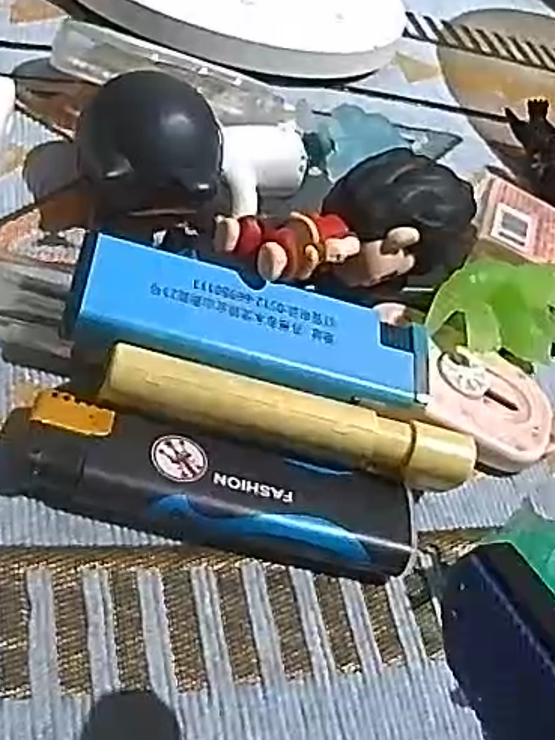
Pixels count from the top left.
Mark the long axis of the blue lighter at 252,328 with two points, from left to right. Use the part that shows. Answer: 77,273 and 426,384
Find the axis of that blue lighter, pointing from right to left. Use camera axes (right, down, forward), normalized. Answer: (-0.93, -0.29, -0.22)
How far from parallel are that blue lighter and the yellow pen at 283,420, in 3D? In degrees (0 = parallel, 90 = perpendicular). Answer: 2 degrees
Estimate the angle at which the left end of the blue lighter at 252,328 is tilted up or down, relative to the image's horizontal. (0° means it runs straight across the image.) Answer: up by 17 degrees
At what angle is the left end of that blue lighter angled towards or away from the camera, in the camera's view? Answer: towards by 11 degrees
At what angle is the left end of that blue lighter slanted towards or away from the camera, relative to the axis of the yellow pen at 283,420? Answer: 0 degrees
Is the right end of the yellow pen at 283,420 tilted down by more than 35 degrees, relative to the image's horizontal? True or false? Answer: false
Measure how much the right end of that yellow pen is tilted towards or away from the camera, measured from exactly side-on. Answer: away by 14 degrees
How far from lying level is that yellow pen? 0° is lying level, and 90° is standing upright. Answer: 0 degrees
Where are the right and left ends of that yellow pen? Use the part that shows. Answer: 476,471 and 89,366
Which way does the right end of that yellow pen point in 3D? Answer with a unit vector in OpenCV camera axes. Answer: (0.94, 0.26, 0.22)
